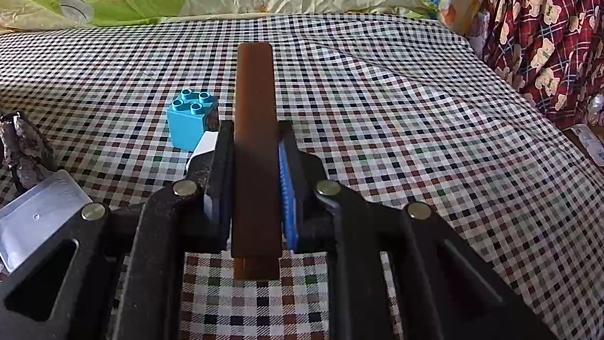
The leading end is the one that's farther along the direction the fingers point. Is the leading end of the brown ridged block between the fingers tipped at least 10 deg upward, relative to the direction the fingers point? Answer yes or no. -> Yes.
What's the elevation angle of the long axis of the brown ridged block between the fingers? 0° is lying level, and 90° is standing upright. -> 19 deg.
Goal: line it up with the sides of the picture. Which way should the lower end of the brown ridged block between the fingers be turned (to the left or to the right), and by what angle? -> 0 deg.
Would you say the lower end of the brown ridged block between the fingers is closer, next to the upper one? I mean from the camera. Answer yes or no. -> Yes.
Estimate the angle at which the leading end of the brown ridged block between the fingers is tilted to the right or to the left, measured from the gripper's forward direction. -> 0 deg.
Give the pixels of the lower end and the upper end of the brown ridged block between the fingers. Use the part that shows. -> (256, 280) and (256, 42)
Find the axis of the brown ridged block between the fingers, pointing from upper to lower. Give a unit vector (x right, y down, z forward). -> (0.08, 0.93, -0.37)
